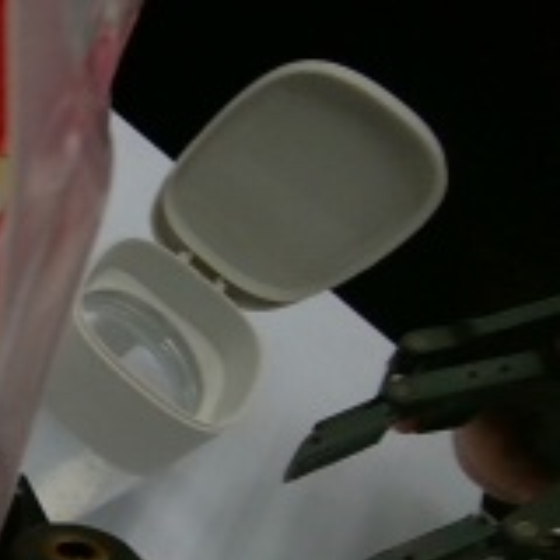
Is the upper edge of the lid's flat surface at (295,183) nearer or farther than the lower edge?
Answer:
nearer
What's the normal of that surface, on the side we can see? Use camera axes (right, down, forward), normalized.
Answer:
[-0.17, 0.44, -0.88]
